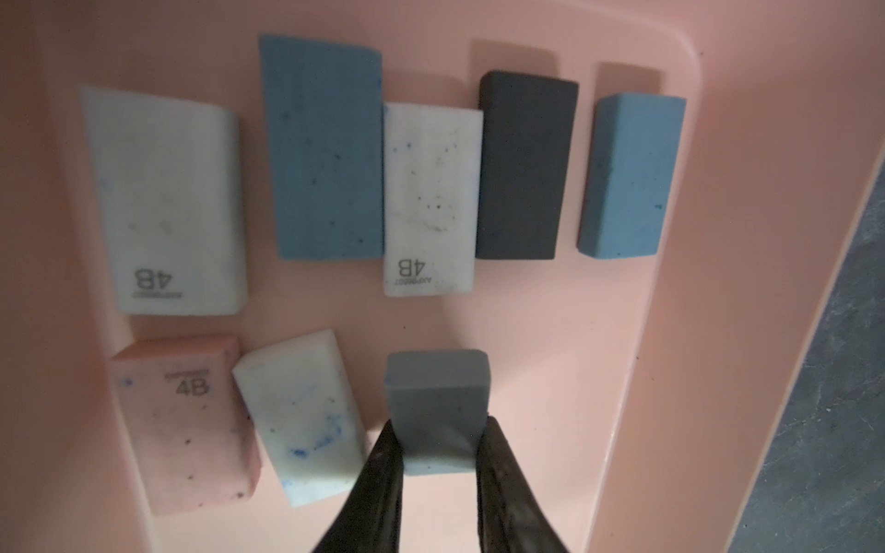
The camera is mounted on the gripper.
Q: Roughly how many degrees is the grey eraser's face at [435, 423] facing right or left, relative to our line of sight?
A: Right by 2 degrees
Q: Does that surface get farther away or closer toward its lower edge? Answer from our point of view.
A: Farther away
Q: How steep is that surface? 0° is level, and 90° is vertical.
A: 13 degrees
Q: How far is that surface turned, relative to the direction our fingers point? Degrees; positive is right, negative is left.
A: 2
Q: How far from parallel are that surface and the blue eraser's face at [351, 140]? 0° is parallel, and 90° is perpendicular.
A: 15 degrees
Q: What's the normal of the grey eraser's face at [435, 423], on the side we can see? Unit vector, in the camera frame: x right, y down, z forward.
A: [0.03, 0.48, -0.88]
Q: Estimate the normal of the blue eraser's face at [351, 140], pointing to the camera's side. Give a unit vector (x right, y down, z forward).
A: [0.24, 0.33, -0.91]
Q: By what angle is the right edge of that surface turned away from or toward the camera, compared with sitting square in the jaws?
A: Away from the camera by 14 degrees
